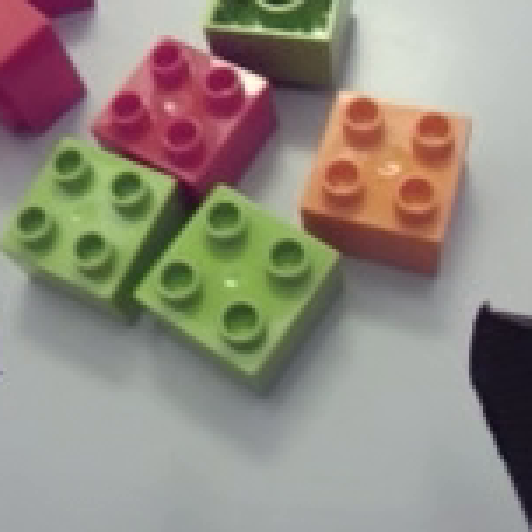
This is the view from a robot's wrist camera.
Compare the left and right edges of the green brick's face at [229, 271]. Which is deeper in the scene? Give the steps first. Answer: Normal (right, down, forward): (-0.14, -0.37, -0.92)
Result: the left edge
